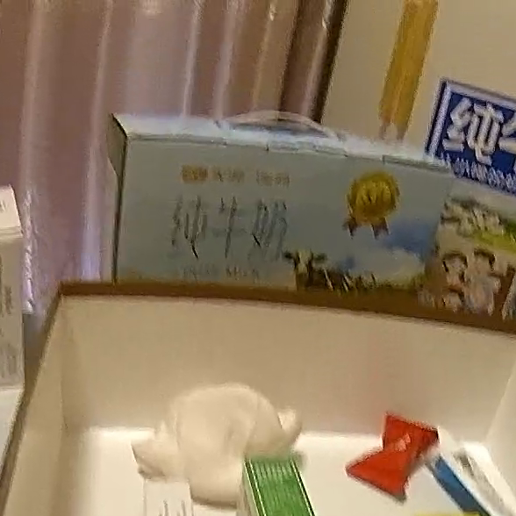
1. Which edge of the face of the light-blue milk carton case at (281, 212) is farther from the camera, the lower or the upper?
Lower
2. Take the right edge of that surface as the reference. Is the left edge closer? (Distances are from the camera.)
Yes
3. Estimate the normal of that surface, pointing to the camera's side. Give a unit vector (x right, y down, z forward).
(0.30, 0.35, -0.89)
